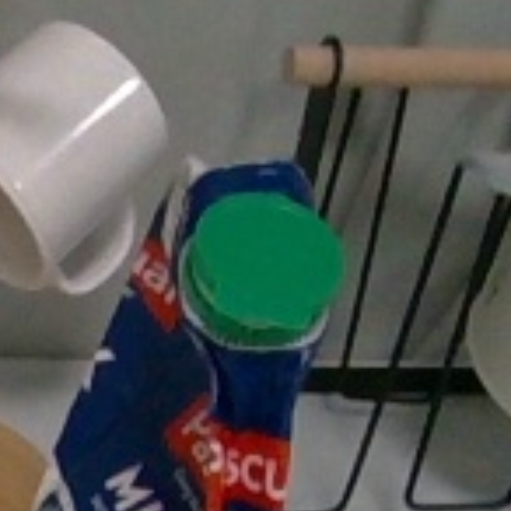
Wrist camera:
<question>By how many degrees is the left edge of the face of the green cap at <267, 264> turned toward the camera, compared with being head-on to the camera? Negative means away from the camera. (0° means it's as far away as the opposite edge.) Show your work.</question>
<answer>Normal (right, down, forward): (0.13, -0.58, -0.81)
Result: 10</answer>
